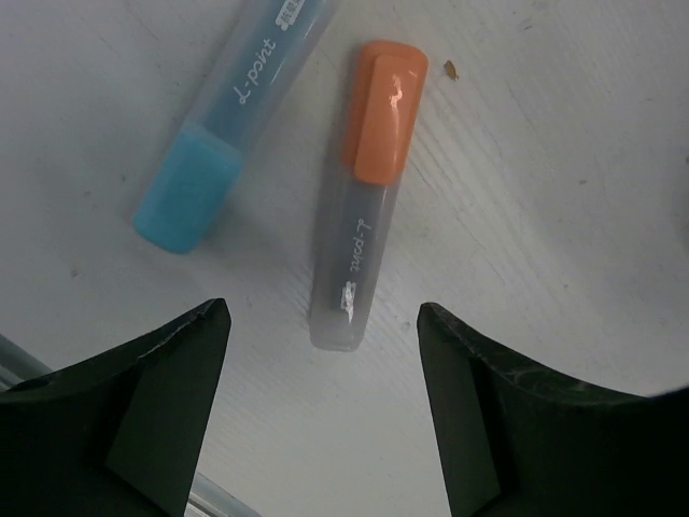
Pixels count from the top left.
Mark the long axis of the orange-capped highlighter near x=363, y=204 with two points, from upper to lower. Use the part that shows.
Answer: x=398, y=43 and x=331, y=350
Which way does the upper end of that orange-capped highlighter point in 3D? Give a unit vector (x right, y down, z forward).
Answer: (0.19, -0.88, -0.44)
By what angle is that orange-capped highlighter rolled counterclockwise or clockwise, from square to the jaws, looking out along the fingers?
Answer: CW by 11°
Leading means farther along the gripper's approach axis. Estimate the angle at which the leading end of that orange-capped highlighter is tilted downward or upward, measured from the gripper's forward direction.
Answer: up by 66°
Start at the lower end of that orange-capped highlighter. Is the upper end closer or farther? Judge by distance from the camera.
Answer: closer
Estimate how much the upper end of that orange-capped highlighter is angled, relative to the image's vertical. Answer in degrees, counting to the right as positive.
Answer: 12
